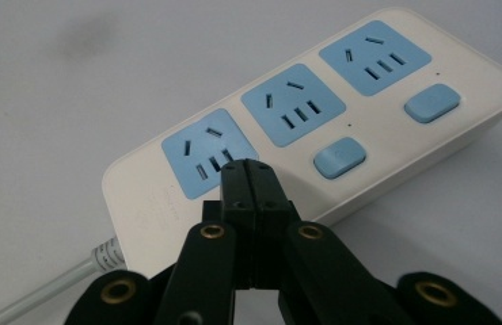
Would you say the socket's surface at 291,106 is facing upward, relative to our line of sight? Yes.
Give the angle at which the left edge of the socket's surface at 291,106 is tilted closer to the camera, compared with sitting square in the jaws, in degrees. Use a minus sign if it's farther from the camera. -14
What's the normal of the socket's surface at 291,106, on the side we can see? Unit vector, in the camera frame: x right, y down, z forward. (-0.12, -0.44, -0.89)
